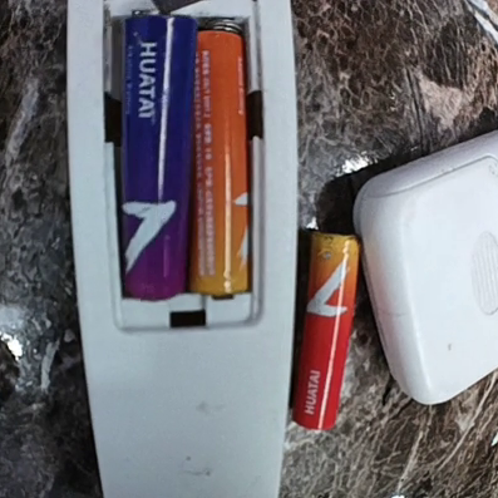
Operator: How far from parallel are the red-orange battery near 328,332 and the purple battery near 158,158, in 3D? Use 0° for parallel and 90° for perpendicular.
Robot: 3°.
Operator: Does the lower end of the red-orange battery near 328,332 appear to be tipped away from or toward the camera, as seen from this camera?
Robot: Away.
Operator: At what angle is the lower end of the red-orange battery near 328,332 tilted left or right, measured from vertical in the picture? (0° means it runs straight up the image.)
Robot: Left by 7°.
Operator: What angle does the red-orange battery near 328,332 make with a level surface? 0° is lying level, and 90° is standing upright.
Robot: 1°.
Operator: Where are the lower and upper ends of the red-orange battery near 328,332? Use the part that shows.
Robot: 313,429 and 338,235
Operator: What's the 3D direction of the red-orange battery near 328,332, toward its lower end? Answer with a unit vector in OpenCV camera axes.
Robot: x=-0.05, y=0.99, z=0.13
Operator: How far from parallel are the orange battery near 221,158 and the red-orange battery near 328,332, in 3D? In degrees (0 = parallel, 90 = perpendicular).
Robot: 1°.
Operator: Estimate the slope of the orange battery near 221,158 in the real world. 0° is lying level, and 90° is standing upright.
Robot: 1°.
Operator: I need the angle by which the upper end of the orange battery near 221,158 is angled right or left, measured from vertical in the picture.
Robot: 0°.
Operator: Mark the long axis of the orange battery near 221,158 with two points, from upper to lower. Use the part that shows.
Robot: 221,20 and 218,295
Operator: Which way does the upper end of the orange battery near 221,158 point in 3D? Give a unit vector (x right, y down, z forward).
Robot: x=0.03, y=-0.99, z=-0.13
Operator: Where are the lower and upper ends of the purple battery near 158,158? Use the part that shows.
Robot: 157,300 and 161,15
